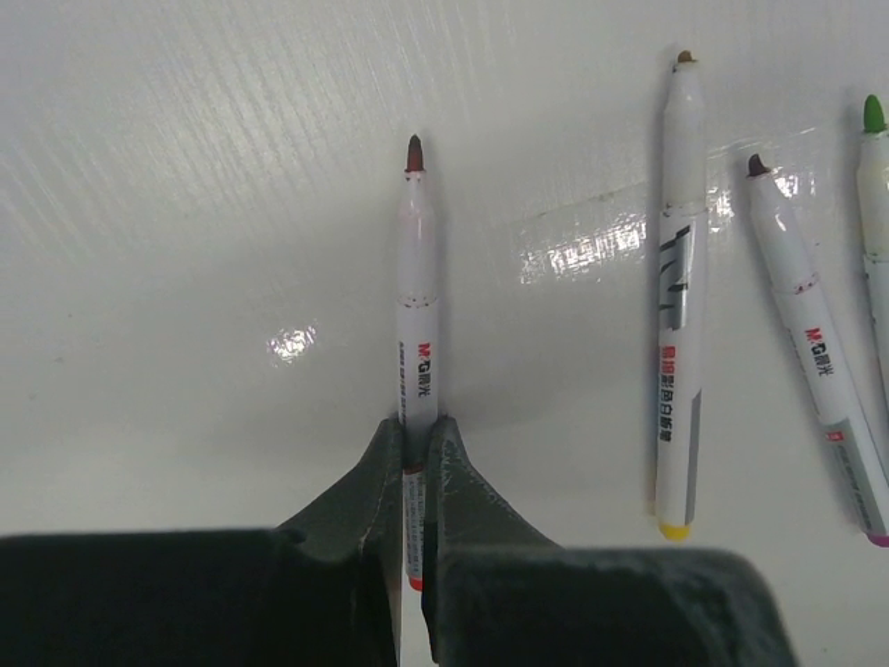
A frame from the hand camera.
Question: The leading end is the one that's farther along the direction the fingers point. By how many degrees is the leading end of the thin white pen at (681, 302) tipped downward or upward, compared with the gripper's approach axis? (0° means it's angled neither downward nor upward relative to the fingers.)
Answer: 69° up

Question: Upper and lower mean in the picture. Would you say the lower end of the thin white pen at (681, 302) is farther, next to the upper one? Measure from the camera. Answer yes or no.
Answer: Yes

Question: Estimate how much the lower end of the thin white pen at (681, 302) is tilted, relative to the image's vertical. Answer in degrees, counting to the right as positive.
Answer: -2

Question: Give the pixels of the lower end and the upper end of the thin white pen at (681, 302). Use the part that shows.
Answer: (673, 540) and (688, 51)

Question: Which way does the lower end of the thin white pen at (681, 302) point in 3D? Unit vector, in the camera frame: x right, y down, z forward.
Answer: (0.17, 0.89, 0.43)

